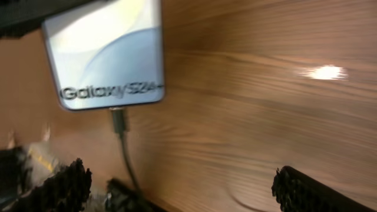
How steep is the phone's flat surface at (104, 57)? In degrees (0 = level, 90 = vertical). 48°
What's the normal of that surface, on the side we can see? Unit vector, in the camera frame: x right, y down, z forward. x=0.25, y=0.29, z=-0.92
